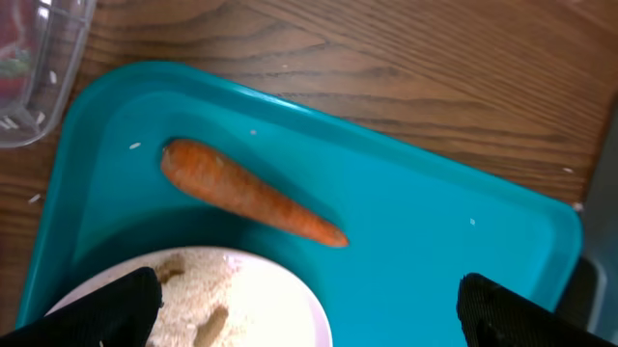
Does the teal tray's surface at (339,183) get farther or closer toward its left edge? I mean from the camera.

Closer

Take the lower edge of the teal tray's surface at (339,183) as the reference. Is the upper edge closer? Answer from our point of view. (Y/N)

Y

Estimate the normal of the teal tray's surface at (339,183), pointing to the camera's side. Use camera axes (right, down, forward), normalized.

x=0.30, y=0.22, z=-0.93

